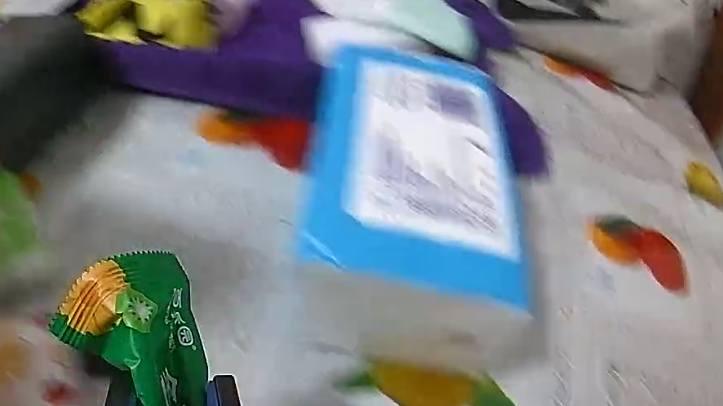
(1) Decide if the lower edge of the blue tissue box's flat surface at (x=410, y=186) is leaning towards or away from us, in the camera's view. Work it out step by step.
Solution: Normal (right, down, forward): x=0.17, y=-0.69, z=-0.71
Result: towards
